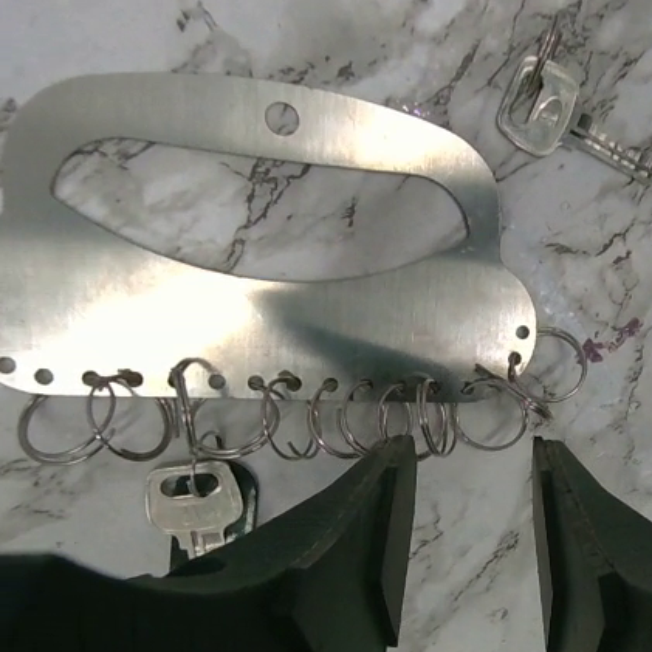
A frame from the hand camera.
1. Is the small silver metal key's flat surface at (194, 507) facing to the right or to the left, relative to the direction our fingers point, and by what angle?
19° to the right
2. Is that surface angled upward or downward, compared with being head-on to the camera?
downward
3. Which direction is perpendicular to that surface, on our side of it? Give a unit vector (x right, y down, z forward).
[-0.01, 0.14, -0.99]
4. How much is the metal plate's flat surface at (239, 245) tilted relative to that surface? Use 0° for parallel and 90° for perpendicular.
2°
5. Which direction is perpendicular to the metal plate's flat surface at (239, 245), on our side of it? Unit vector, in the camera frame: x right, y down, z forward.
[0.02, 0.15, -0.99]
